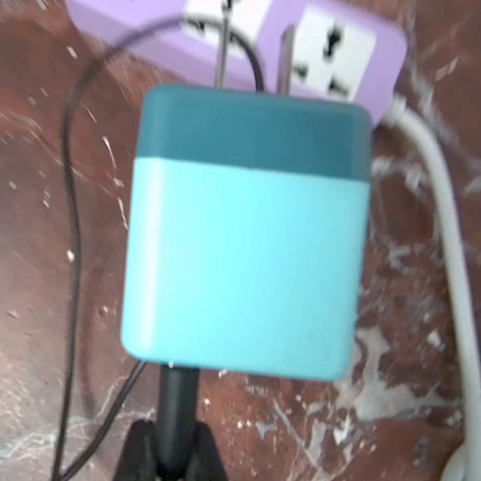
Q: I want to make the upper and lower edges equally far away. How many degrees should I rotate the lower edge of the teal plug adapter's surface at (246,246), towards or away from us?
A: turn it towards us by 8°
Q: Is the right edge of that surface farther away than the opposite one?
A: yes
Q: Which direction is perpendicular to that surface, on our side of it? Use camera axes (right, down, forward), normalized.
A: (0.16, 0.12, -0.98)
